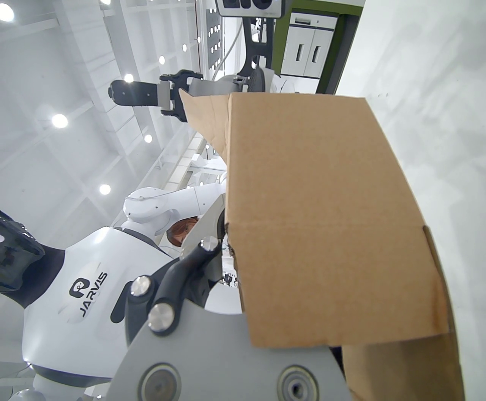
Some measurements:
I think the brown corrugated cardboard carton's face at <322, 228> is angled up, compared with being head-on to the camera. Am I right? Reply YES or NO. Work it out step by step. Normal (right, down, forward): [0.06, -0.43, -0.90]
Result: YES
